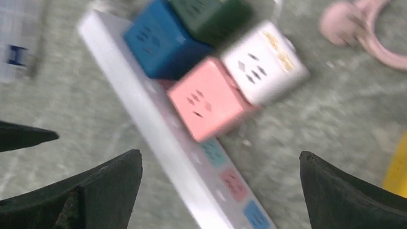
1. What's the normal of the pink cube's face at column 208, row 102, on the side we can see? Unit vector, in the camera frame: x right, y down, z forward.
[-0.48, 0.02, -0.88]
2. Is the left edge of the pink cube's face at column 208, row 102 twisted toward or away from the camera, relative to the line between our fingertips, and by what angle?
away by 22 degrees
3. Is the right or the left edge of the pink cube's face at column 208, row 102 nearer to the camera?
right
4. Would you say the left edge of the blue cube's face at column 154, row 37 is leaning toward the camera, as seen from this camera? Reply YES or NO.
NO
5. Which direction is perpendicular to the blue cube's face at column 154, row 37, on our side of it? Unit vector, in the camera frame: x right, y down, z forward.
[-0.44, 0.06, -0.90]
